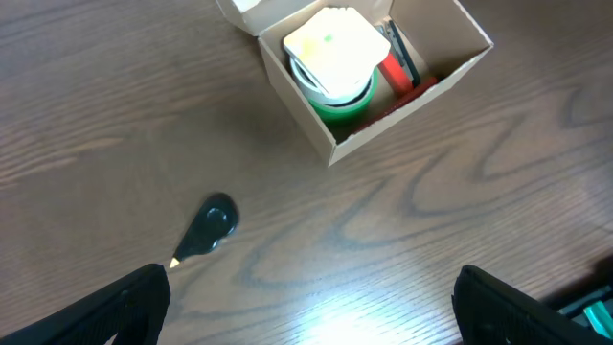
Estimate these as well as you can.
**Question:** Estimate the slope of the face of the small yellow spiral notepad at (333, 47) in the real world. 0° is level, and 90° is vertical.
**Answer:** 6°

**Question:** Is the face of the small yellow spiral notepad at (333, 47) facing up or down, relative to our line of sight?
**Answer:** up

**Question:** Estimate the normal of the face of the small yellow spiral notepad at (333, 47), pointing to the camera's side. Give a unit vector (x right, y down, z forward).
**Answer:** [-0.10, -0.25, -0.96]

